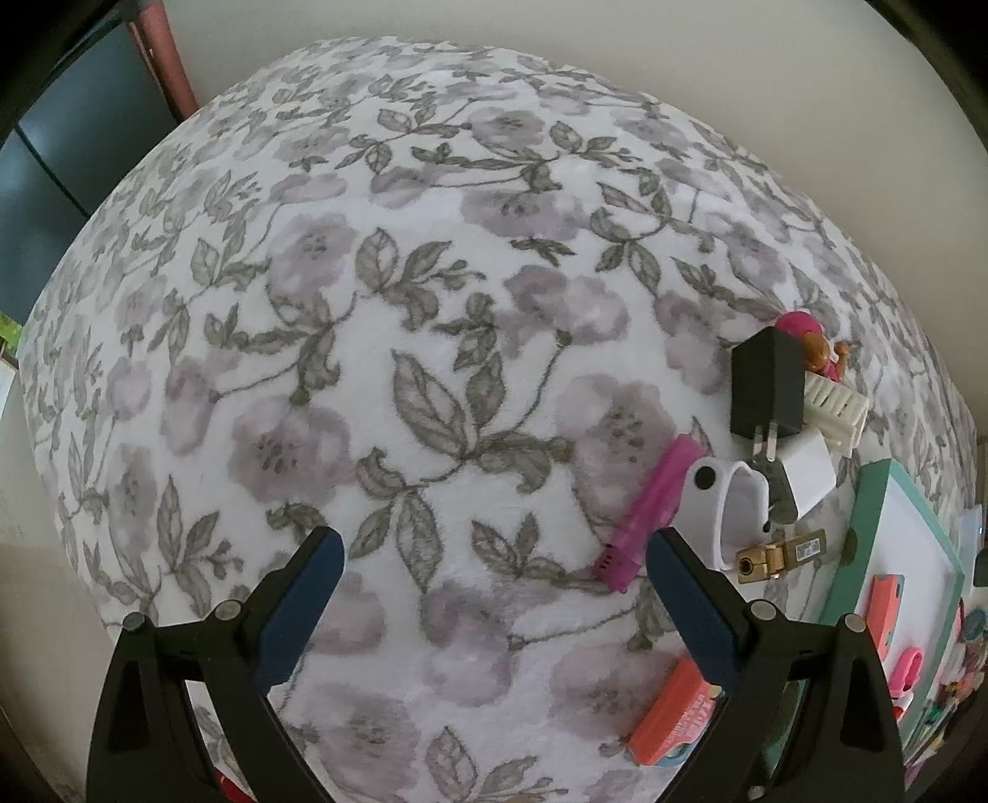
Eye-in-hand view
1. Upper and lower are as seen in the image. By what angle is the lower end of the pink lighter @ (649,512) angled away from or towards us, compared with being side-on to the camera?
18 deg towards.
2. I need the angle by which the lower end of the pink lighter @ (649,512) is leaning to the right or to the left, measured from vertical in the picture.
30 deg left.
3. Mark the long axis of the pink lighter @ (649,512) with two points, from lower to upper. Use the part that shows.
(604,584) and (689,436)
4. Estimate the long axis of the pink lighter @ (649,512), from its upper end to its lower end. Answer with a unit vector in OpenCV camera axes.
[-0.59, 0.75, -0.30]
